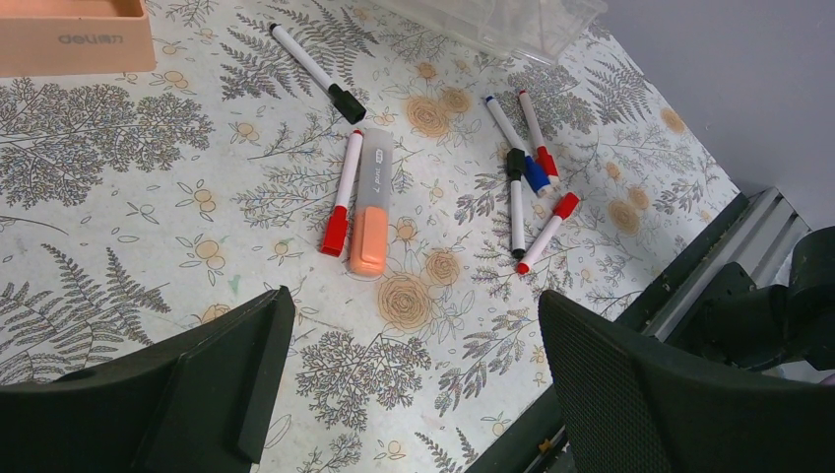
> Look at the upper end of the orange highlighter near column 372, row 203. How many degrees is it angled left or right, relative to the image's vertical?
6° right
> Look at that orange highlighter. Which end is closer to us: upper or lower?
Lower
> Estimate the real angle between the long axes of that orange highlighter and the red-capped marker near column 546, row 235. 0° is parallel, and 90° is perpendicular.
36°
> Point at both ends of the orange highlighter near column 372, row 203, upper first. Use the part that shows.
column 379, row 129 and column 365, row 276
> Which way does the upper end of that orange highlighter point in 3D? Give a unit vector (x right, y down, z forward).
[0.03, -0.87, 0.49]
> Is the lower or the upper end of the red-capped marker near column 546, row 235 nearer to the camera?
Lower
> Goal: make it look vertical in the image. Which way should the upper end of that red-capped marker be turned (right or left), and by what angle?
Turn it 35° left
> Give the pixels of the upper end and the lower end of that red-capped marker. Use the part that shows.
column 574, row 194 and column 519, row 274
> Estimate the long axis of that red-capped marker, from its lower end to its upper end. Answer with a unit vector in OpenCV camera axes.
[0.58, -0.60, 0.55]
